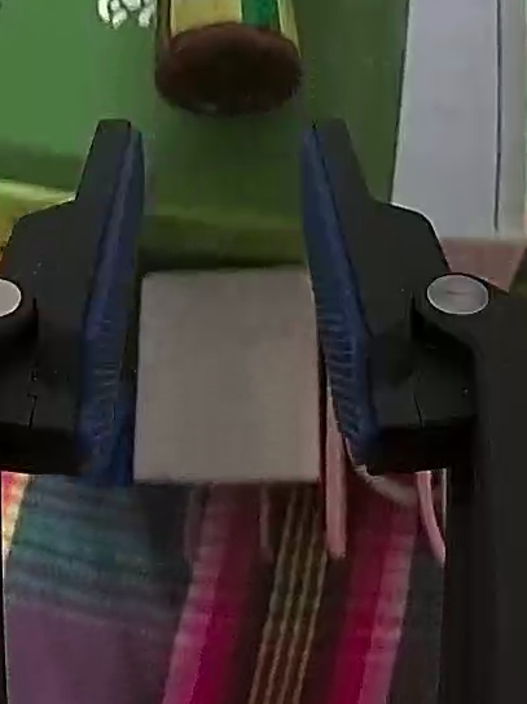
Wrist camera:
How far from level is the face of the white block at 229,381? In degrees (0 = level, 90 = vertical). 3 deg
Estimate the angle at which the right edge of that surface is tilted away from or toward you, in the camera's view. 10 deg toward me
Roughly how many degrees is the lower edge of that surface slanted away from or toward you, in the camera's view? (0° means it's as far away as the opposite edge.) 9 deg toward me
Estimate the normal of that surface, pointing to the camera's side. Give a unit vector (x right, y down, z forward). x=-0.14, y=-0.19, z=-0.97
